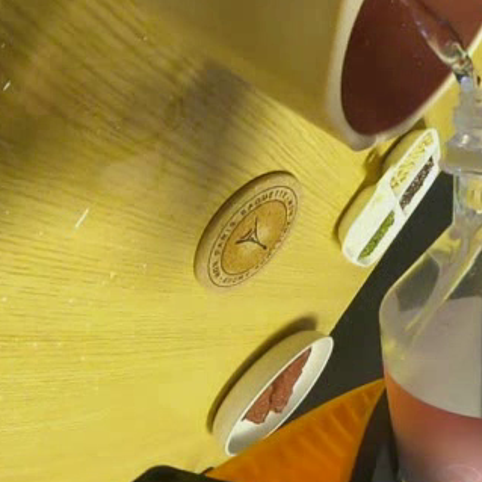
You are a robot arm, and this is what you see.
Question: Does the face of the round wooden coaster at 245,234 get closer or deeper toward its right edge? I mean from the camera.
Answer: deeper

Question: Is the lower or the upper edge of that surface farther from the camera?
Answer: the lower edge

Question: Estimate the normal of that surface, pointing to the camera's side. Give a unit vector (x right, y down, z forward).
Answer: [0.71, 0.44, -0.54]

